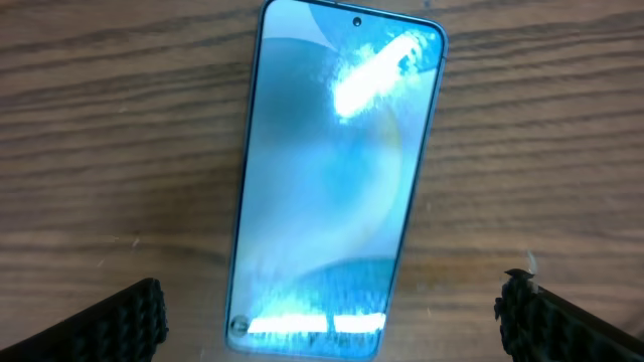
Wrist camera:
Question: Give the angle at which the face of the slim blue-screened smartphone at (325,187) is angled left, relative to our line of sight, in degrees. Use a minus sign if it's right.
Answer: -4

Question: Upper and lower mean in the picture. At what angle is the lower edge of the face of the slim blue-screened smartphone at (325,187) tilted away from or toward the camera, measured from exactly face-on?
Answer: Away by 14 degrees.

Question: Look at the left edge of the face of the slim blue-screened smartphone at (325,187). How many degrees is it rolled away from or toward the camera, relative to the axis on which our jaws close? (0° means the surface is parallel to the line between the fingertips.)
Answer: Toward by 4 degrees.

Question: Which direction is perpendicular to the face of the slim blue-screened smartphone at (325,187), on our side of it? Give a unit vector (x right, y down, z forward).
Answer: (0.06, 0.22, -0.97)

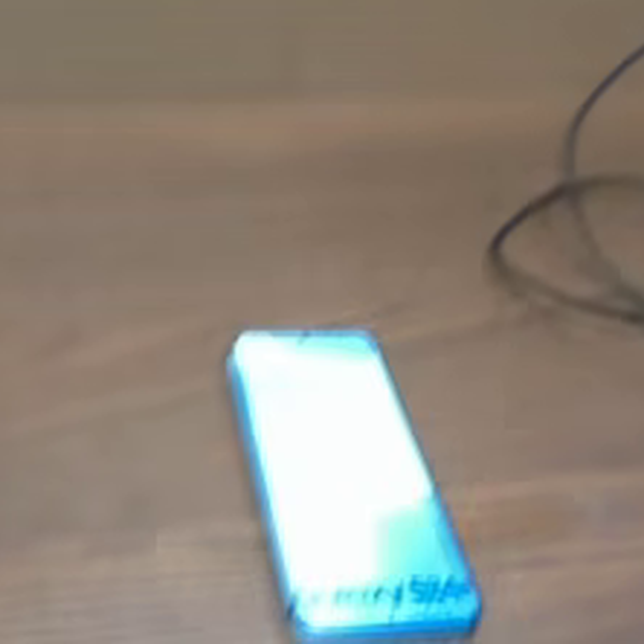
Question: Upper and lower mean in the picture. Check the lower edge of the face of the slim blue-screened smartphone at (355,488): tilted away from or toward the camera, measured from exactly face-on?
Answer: Toward.

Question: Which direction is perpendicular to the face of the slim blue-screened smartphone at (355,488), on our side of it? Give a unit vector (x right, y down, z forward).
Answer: (0.18, -0.74, -0.65)

